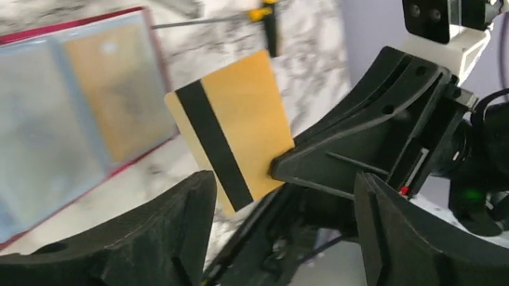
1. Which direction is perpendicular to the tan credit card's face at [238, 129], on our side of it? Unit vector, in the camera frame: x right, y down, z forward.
(0.43, 0.46, -0.77)
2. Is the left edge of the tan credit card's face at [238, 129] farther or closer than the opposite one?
Closer.
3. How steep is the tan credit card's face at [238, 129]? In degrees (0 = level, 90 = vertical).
36 degrees.
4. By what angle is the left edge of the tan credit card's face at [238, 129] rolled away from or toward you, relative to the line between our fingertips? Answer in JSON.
{"direction": "toward", "degrees": 32}
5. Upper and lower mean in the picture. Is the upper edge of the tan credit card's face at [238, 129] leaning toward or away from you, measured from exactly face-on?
Toward.
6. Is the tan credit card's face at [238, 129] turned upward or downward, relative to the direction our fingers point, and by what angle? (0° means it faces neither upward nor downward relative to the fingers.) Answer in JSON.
{"direction": "up", "degrees": 18}
